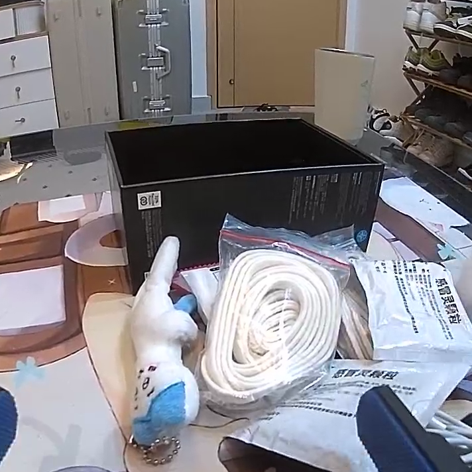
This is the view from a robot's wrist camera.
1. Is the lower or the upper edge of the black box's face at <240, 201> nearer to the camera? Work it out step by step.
Normal (right, down, forward): (0.35, 0.49, -0.80)
Result: Upper.
